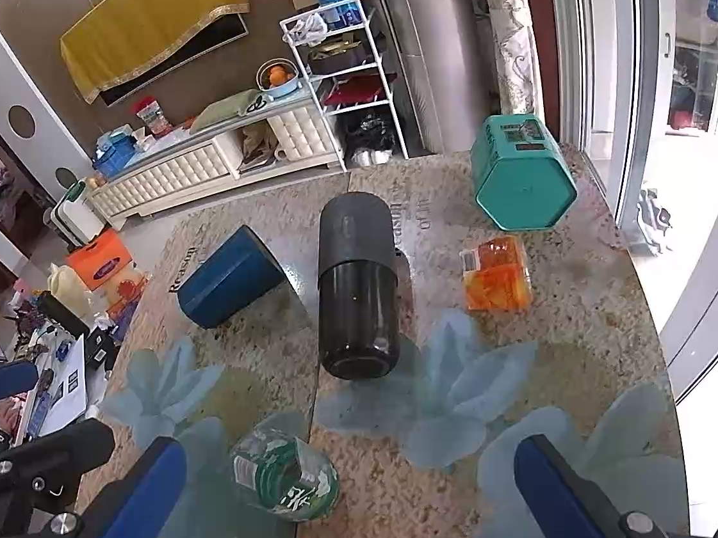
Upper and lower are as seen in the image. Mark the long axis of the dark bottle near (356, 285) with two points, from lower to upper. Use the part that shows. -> (362, 379) and (349, 192)
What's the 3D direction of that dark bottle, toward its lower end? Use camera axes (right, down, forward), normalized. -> [0.06, 0.83, -0.55]
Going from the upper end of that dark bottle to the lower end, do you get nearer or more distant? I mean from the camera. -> Nearer
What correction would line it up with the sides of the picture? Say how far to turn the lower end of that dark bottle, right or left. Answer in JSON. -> {"turn": "left", "degrees": 4}
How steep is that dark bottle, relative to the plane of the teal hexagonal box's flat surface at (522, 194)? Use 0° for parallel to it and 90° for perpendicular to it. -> 78 deg
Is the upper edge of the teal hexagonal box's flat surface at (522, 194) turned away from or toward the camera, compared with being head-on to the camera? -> Toward
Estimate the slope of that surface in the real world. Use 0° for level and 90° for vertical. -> 90 deg
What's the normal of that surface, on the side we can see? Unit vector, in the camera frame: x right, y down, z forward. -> [-0.13, 0.77, -0.63]
